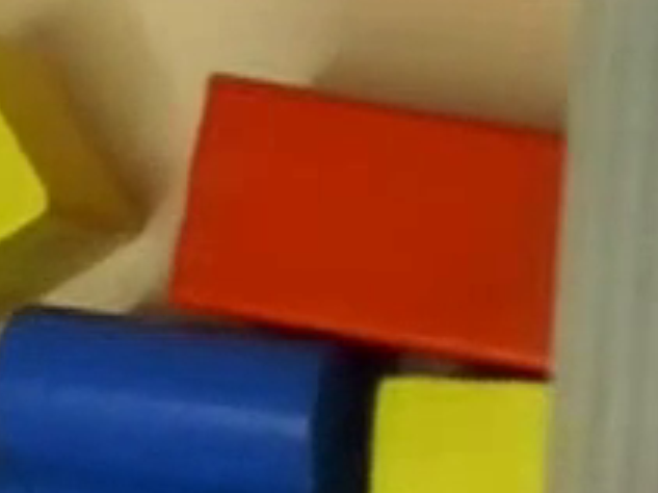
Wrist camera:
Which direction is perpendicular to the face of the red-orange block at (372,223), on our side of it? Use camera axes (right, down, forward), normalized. (-0.23, -0.21, -0.95)
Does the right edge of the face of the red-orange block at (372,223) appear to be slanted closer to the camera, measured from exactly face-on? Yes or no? yes
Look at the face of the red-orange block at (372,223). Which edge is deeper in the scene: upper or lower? the upper edge
